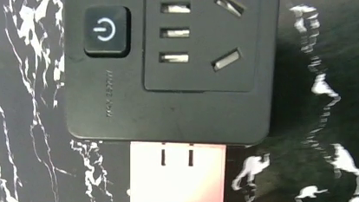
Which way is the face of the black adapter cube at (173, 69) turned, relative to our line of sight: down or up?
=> Up
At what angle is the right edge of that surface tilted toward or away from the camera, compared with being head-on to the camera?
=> 5 degrees toward the camera
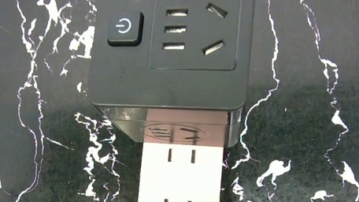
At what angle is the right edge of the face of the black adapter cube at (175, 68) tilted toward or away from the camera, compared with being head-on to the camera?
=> 8 degrees toward the camera
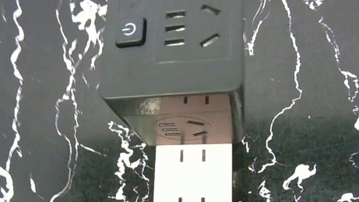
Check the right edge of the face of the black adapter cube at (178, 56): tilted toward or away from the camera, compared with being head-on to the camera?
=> Toward the camera
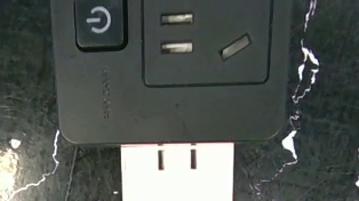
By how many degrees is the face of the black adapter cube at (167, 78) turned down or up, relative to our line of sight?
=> 6 degrees up
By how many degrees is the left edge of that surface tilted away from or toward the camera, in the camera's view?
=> 0 degrees
